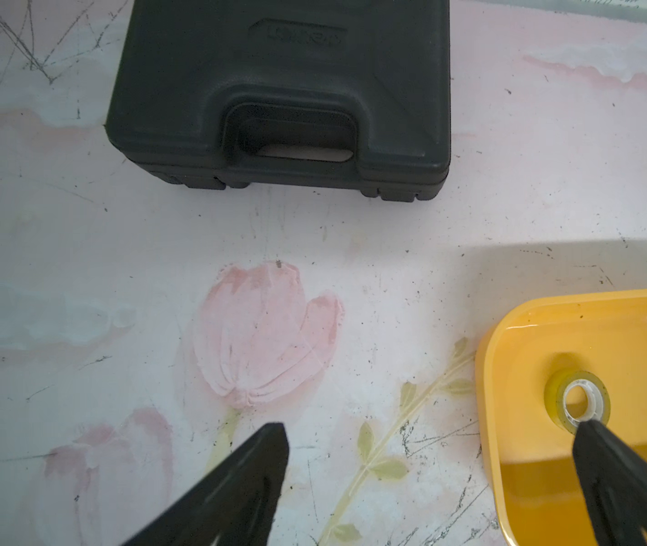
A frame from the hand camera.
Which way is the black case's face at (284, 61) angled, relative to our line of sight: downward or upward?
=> up
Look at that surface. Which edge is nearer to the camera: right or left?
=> right
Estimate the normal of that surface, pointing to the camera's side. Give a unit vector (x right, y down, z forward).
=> (-0.20, -0.16, -0.97)
